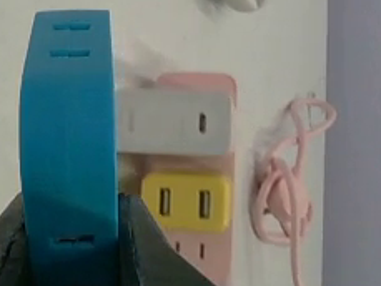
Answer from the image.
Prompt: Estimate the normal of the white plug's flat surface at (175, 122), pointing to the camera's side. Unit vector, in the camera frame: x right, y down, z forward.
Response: [-0.04, 0.07, -1.00]

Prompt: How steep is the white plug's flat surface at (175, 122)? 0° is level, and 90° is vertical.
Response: 70°

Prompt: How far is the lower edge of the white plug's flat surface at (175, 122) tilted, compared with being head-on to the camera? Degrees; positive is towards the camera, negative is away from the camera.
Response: -2

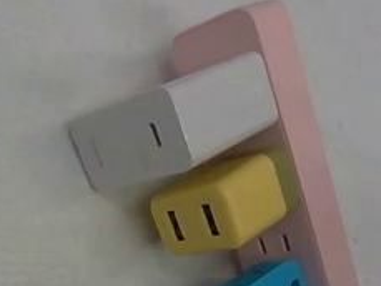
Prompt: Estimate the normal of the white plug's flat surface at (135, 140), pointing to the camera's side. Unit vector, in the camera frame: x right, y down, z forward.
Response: [-0.62, 0.25, -0.74]

